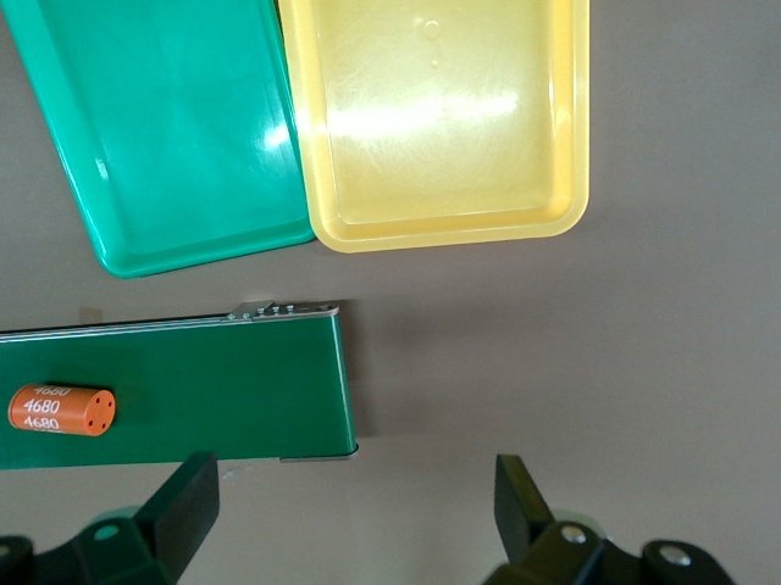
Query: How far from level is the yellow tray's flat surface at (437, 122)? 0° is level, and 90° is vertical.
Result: 0°.
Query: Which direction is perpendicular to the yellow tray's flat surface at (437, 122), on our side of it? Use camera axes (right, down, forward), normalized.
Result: [-0.10, 0.27, -0.96]
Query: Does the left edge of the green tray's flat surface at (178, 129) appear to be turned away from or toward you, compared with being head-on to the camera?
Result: Away.
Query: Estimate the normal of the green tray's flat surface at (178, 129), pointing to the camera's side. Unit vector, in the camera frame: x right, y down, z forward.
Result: [-0.09, 0.27, -0.96]
